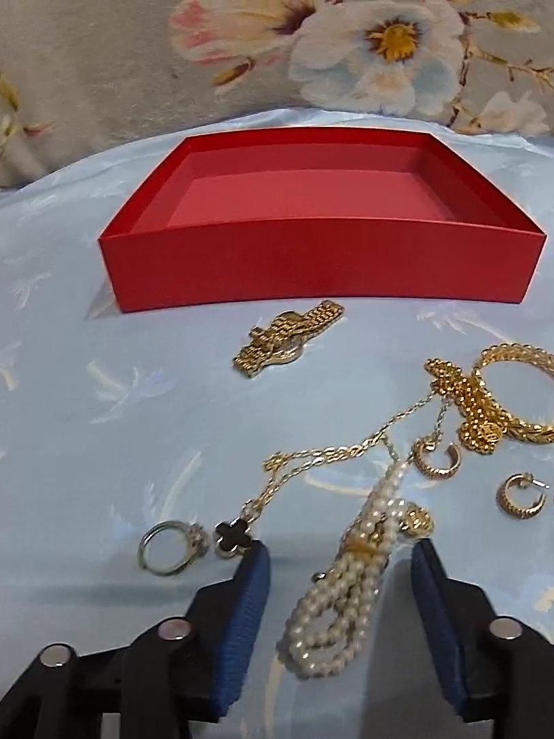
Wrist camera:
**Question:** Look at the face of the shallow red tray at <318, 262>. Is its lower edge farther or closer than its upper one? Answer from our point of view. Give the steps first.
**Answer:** Normal (right, down, forward): (0.01, 0.69, -0.72)
Result: farther

